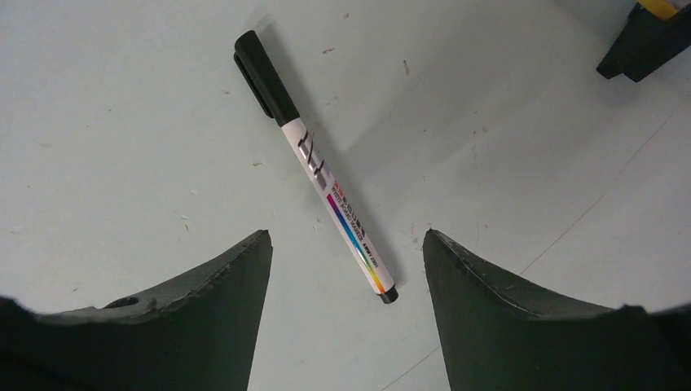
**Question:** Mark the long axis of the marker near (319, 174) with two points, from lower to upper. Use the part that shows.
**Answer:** (394, 301) and (239, 36)

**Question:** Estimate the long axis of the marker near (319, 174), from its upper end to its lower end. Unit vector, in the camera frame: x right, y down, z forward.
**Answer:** x=0.49, y=0.85, z=0.17

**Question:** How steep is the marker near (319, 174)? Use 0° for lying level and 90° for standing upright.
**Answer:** 1 deg

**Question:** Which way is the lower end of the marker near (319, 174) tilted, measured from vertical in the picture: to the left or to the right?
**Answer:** right

